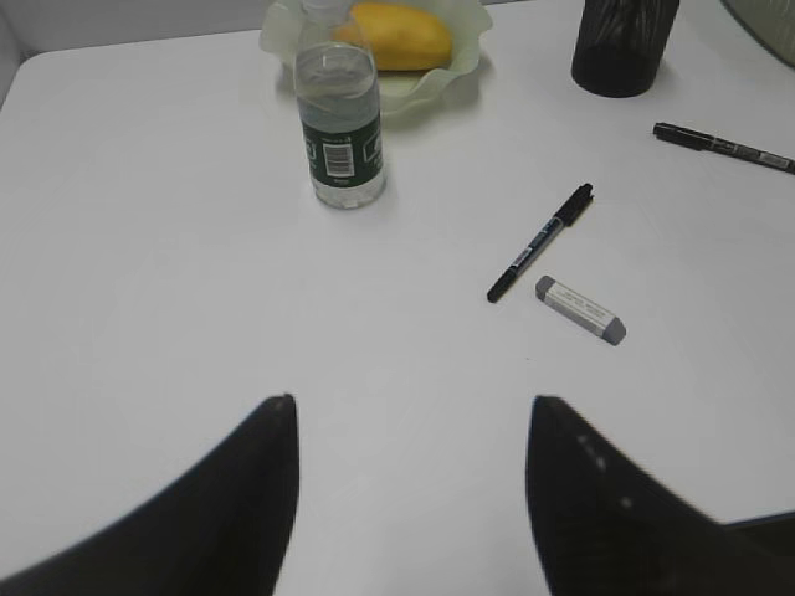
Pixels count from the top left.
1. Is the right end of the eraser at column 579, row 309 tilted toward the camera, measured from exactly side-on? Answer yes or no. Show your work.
Ends: right column 624, row 336; left column 537, row 283
Axis, left to right (right, down, forward): x=0.73, y=0.52, z=-0.43
Result: Yes
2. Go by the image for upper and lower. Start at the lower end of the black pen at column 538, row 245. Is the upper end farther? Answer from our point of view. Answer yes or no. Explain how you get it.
Ends: upper column 592, row 186; lower column 488, row 300
Axis, lower to upper (right, down, forward): x=0.64, y=-0.63, z=0.44
Result: Yes
